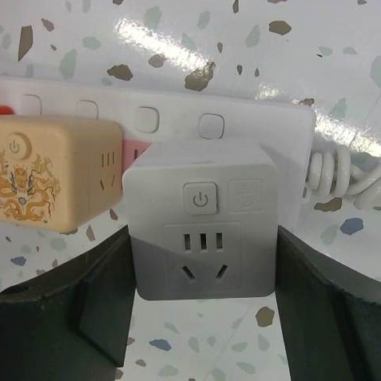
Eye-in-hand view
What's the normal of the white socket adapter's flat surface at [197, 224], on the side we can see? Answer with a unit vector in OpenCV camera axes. [-0.06, 0.26, -0.96]
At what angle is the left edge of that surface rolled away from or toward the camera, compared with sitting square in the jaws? 0 degrees.
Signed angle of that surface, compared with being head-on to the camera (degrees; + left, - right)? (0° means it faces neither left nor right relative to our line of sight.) 2
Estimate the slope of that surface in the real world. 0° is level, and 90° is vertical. 10 degrees.
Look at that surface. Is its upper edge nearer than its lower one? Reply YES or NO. YES
